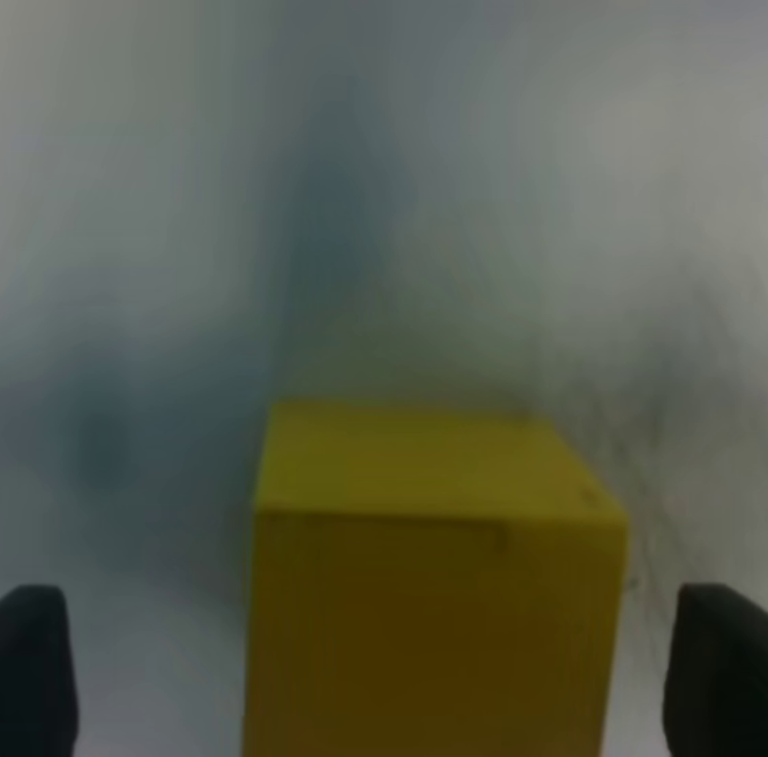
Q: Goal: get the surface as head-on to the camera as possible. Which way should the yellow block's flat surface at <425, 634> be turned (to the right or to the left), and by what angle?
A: Turn it 8 degrees to the left
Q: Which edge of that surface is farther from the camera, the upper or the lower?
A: The lower edge
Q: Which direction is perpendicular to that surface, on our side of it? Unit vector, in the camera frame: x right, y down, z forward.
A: (0.09, 0.19, -0.98)
